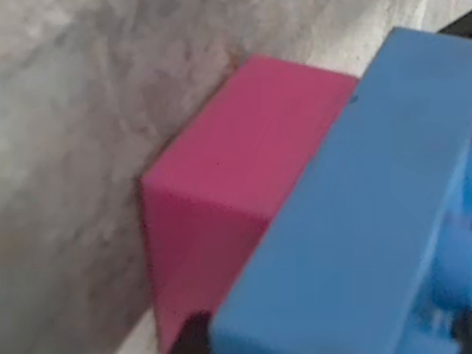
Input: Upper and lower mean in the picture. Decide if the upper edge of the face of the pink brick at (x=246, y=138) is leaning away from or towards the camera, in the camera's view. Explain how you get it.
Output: Normal (right, down, forward): x=-0.06, y=-0.76, z=-0.64
Result: away
